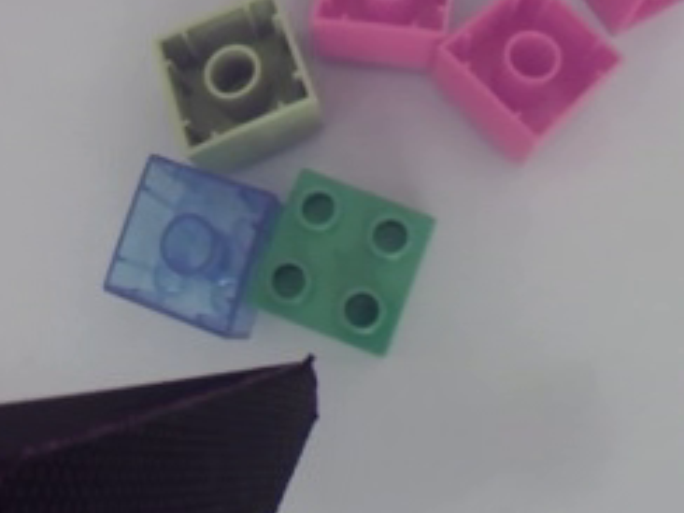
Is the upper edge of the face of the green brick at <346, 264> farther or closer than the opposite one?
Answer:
Farther
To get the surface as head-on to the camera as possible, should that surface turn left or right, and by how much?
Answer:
Turn it 3 degrees right
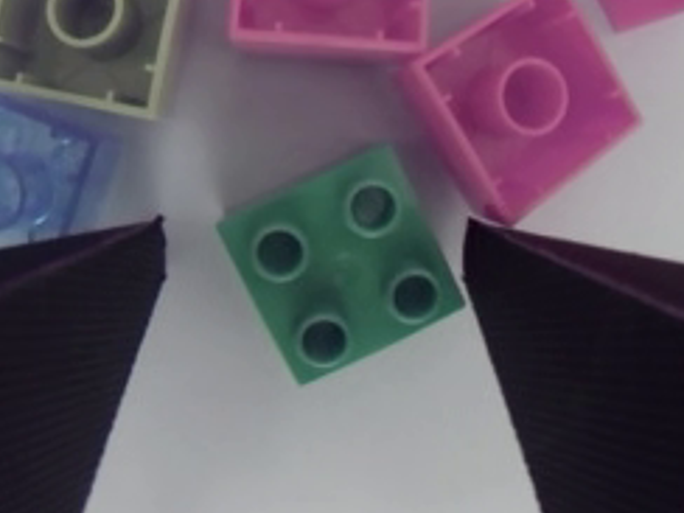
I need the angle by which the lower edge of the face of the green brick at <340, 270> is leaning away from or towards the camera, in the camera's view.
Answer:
7 degrees away
